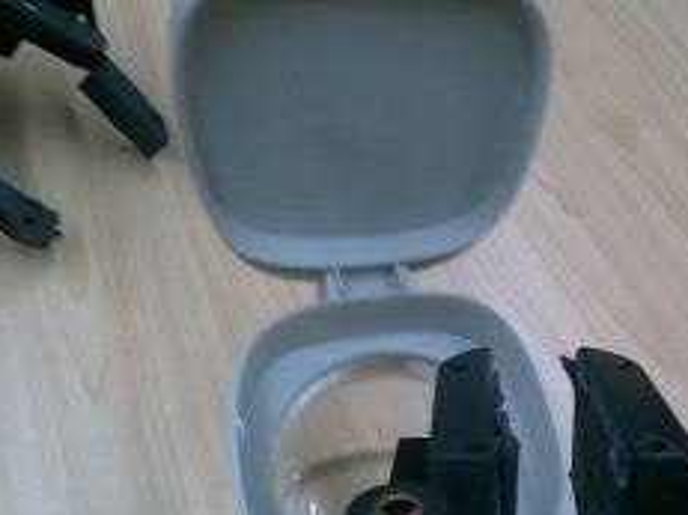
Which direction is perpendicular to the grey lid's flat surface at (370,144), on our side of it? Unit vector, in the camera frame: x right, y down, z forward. [0.12, 0.65, -0.75]
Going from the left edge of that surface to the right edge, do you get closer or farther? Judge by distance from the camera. farther
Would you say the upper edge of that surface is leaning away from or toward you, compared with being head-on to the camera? toward me
